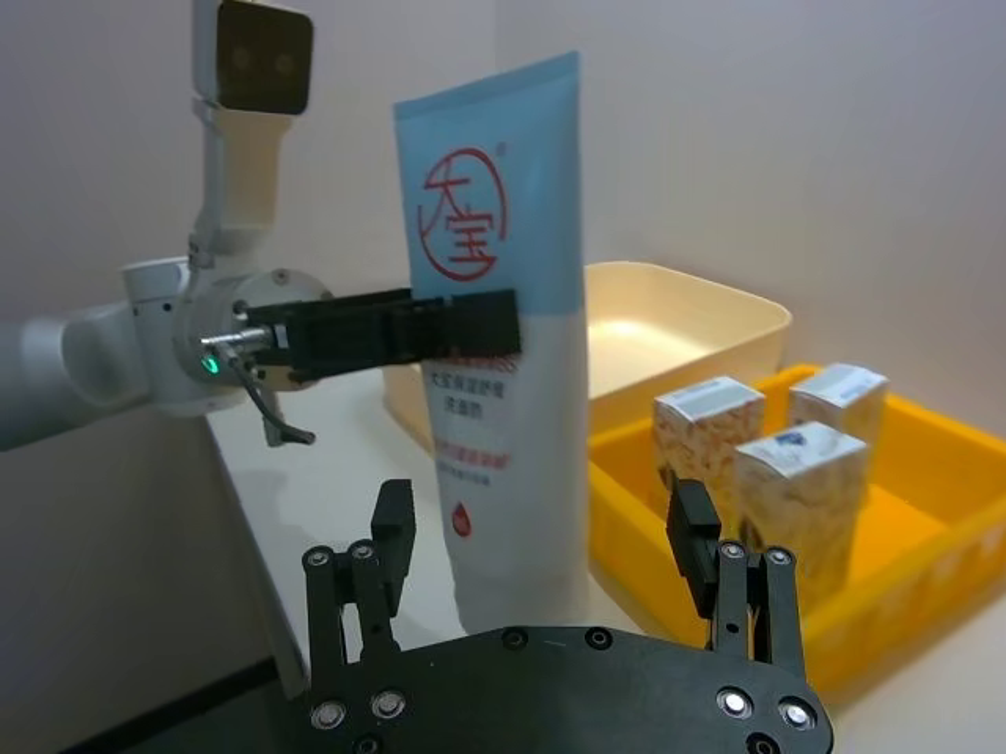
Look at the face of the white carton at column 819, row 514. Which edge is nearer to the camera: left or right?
Left.
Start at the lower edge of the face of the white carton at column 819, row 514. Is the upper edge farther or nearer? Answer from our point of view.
Nearer.
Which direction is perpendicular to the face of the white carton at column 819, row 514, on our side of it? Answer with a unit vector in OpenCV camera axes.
[0.40, 0.31, -0.86]
